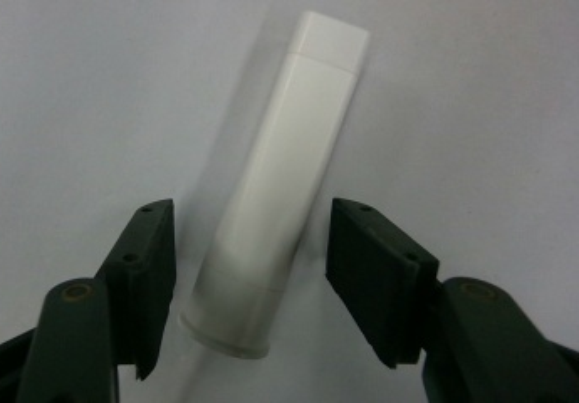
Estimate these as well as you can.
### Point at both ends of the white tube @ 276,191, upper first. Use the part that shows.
339,20 and 217,350

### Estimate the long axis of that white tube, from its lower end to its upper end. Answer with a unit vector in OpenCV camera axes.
[0.34, -0.94, 0.05]

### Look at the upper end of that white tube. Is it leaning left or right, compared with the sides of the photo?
right

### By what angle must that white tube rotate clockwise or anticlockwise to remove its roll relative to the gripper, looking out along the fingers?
turn it anticlockwise by 21 degrees

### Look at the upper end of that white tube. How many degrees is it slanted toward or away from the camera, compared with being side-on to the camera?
away by 5 degrees

